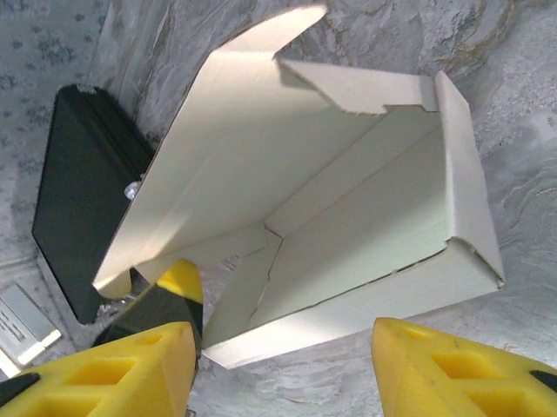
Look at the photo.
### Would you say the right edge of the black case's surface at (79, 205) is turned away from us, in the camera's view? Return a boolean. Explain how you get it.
Normal (right, down, forward): (-0.60, 0.16, -0.79)
Result: False

